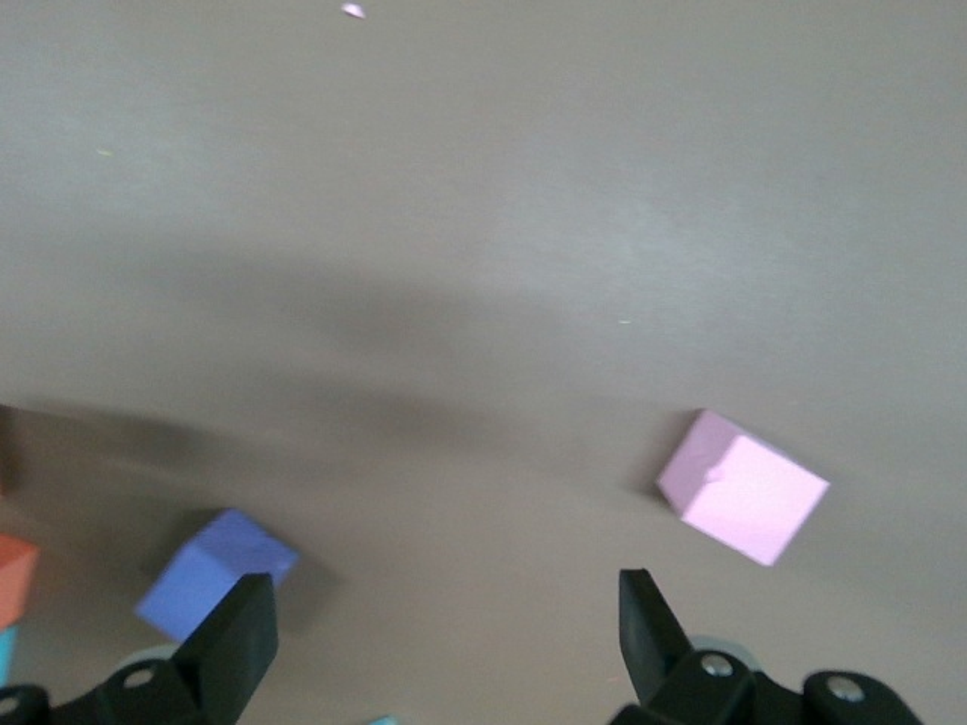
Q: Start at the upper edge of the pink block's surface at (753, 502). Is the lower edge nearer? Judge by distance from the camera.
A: No.
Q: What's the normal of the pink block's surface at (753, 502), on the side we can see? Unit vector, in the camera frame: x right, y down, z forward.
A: x=-0.06, y=0.16, z=-0.99
